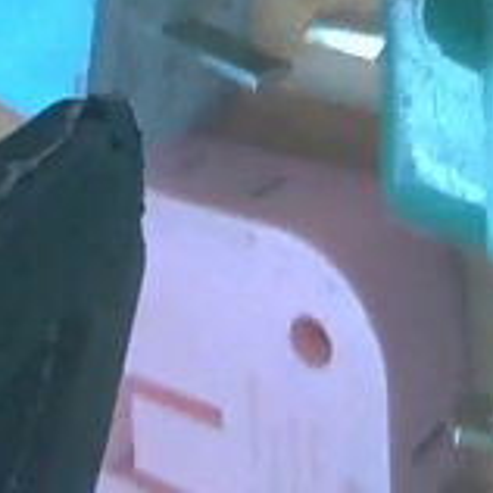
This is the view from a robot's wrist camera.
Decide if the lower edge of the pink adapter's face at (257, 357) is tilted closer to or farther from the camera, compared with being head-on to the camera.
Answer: Farther
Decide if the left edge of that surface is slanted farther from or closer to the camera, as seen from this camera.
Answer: Farther
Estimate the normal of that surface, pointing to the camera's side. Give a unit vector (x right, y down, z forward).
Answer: [-0.65, 0.38, -0.66]
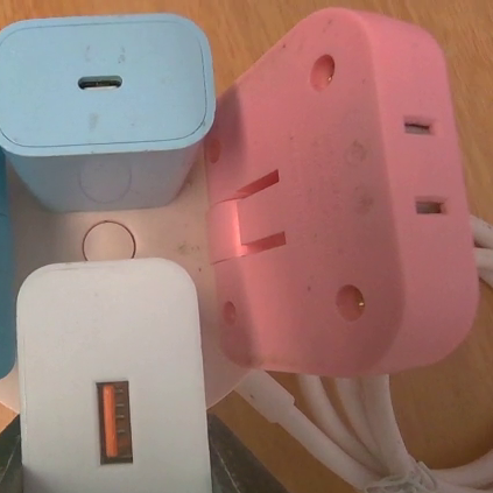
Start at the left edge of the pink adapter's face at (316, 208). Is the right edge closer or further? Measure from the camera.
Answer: Closer
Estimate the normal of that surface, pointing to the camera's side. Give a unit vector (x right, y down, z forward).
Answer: [-0.83, 0.00, -0.55]
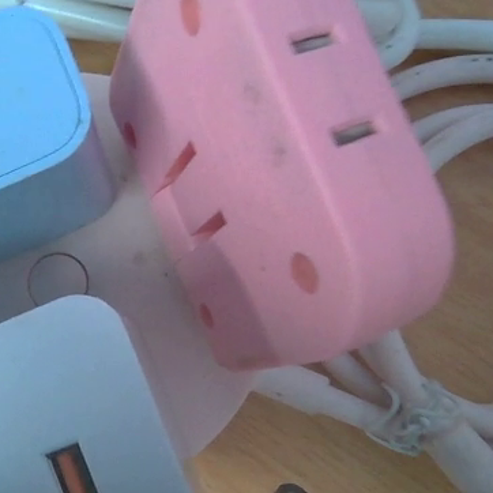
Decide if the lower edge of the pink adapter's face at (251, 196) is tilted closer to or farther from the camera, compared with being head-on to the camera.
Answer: Farther
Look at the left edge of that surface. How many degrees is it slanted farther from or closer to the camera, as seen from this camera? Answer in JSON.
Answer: {"direction": "farther", "degrees": 54}
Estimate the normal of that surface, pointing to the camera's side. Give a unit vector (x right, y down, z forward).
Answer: [-0.79, 0.30, -0.54]
